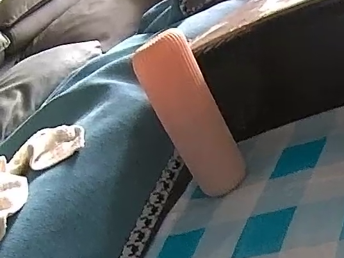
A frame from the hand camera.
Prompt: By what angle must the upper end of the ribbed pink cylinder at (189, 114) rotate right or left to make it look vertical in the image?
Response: turn it 25° right

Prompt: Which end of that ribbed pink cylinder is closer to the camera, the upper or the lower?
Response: upper

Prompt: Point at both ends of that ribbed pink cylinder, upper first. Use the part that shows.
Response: (154, 36) and (228, 192)

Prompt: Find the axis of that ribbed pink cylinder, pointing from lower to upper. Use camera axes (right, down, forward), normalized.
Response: x=-0.49, y=-0.82, z=-0.28

